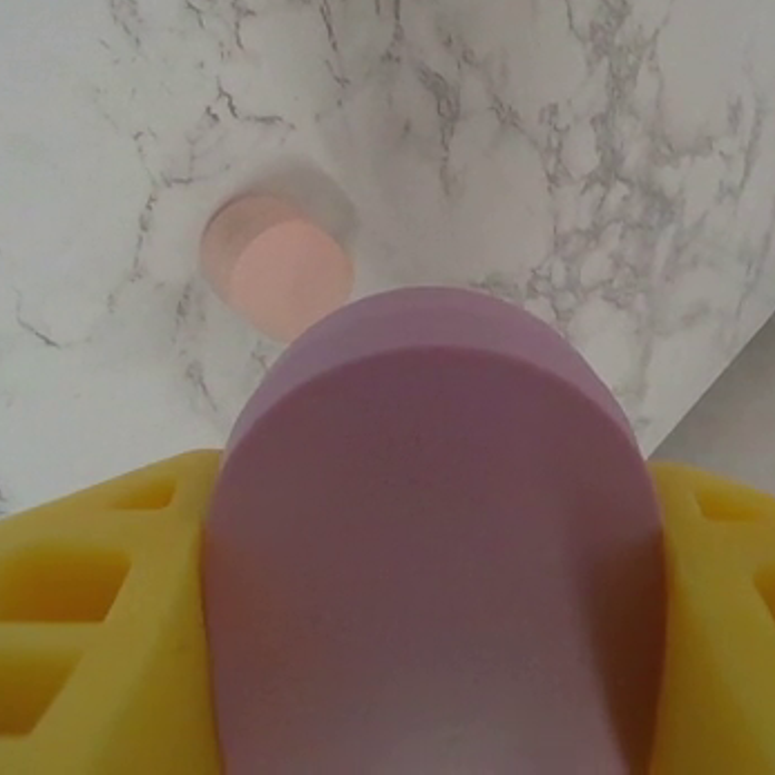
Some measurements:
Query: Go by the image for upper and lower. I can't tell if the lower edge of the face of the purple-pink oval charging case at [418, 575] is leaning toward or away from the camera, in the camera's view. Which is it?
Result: away
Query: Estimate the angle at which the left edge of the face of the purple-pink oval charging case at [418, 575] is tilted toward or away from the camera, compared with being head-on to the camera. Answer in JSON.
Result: {"direction": "toward", "degrees": 3}
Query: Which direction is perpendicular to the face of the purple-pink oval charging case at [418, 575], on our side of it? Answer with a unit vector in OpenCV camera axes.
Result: x=0.00, y=0.24, z=-0.97
